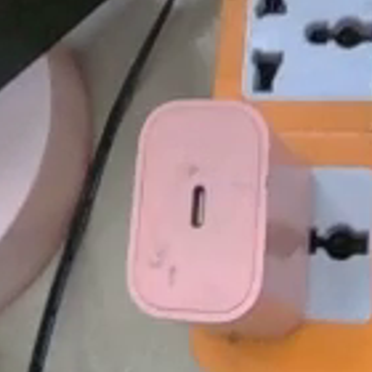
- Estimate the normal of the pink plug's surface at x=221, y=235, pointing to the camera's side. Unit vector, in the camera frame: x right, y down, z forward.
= (-0.29, -0.20, -0.93)
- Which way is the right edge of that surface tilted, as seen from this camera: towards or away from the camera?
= Towards
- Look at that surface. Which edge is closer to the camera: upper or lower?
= Lower
